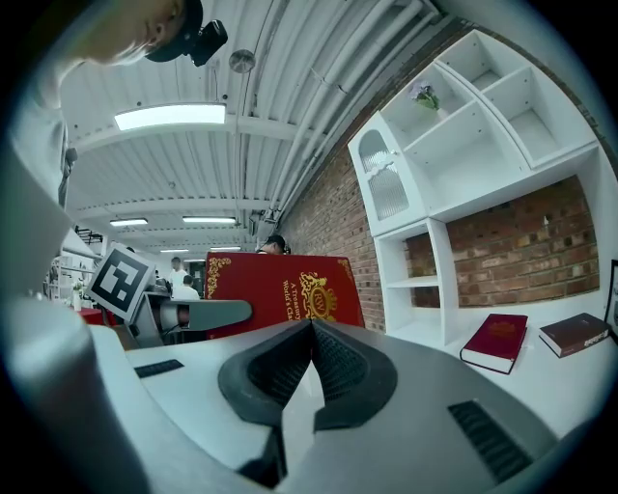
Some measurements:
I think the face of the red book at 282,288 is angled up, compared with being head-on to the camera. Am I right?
Yes.
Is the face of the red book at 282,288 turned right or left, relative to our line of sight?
Right.
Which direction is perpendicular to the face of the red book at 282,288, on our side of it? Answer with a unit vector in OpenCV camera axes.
x=0.49, y=-0.40, z=-0.77
